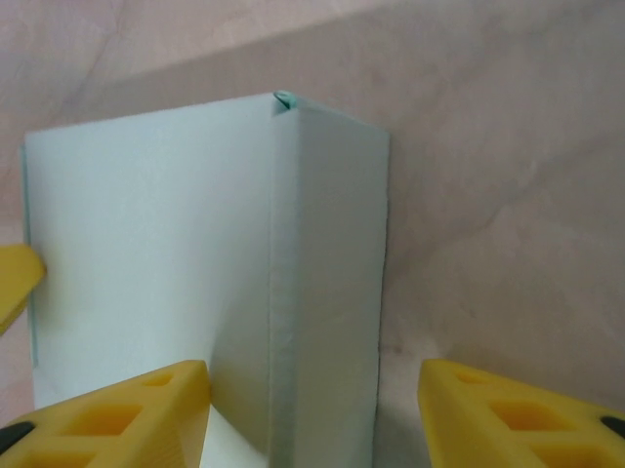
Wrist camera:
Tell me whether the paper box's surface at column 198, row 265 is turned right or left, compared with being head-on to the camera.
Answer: left
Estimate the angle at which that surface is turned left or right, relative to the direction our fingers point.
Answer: left by 39°
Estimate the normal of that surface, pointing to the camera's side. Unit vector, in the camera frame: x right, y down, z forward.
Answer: (-0.60, 0.05, -0.80)
